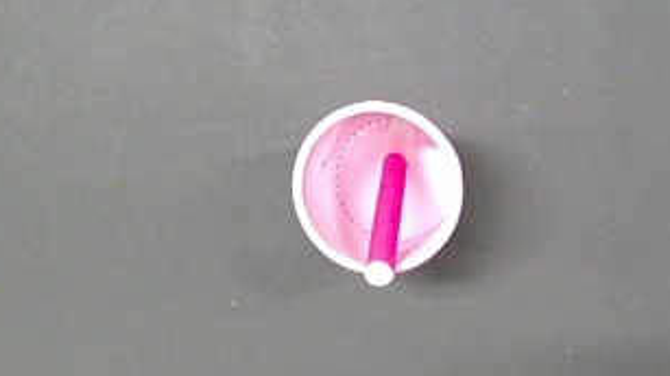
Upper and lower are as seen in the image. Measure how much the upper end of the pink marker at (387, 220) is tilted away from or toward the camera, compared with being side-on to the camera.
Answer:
Away from the camera by 46 degrees.
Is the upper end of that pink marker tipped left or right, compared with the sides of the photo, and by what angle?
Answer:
Right by 8 degrees.
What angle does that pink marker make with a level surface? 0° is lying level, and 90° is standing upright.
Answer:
52 degrees.
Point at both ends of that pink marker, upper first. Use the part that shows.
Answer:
(397, 153) and (377, 285)
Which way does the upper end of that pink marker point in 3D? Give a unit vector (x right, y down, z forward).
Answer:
[0.15, -0.66, 0.74]
